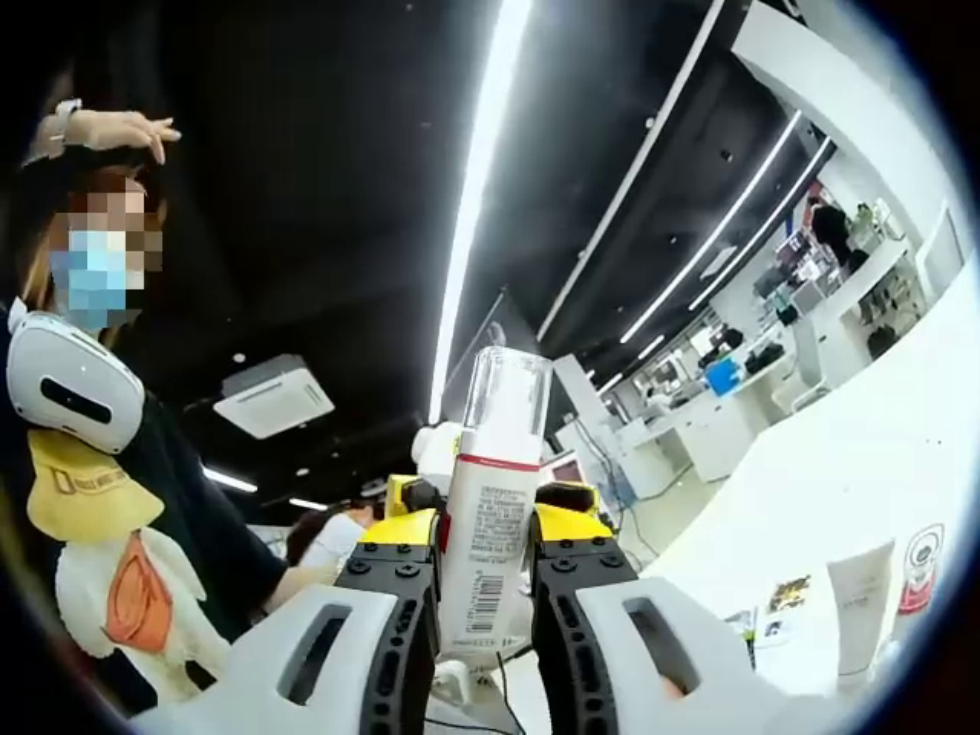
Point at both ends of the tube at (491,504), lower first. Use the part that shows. (464,656) and (514,348)
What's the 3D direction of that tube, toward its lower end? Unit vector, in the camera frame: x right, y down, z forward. [-0.15, 0.97, -0.21]
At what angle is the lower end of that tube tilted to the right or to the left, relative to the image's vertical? 9 deg left
